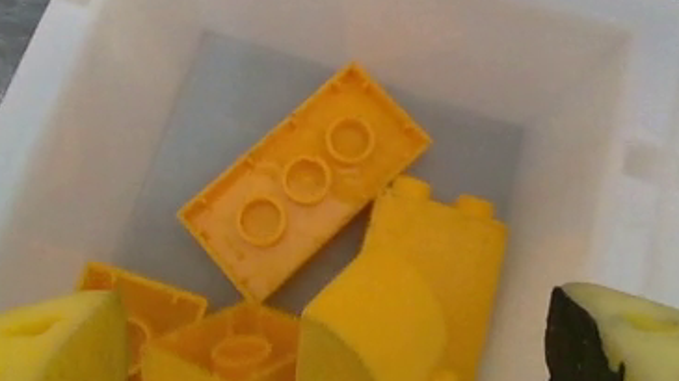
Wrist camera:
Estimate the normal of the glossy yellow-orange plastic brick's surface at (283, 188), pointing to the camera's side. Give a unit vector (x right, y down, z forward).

[-0.01, -0.20, -0.98]

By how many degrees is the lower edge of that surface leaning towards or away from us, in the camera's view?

Towards us by 11 deg.

